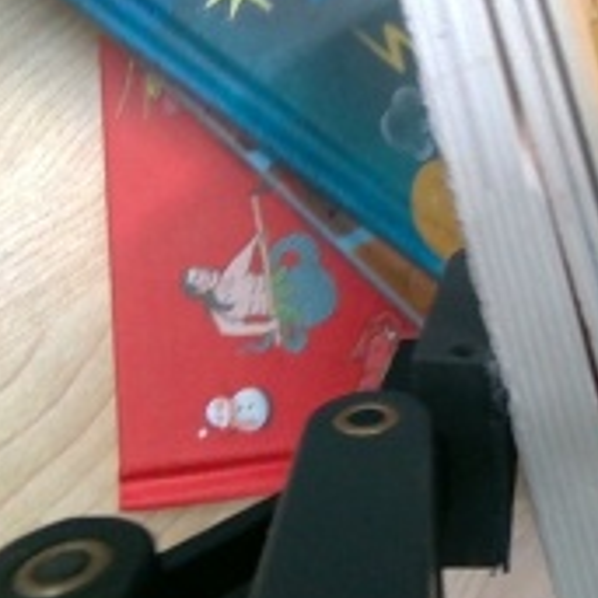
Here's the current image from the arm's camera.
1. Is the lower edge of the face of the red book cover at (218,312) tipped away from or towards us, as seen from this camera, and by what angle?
0 degrees
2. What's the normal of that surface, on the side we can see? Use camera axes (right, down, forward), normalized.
x=0.03, y=-0.01, z=-1.00
